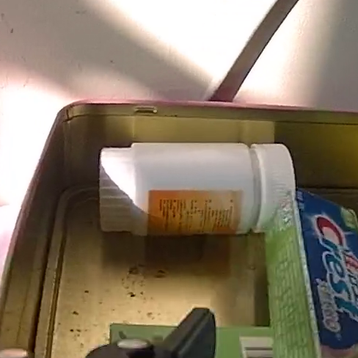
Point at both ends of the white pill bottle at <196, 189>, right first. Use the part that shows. <294, 183> and <97, 196>
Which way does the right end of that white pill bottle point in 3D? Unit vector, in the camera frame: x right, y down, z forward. x=0.99, y=-0.06, z=0.08
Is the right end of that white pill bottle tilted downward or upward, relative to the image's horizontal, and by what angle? 4° upward
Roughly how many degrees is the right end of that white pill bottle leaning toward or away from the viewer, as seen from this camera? 7° away from the viewer
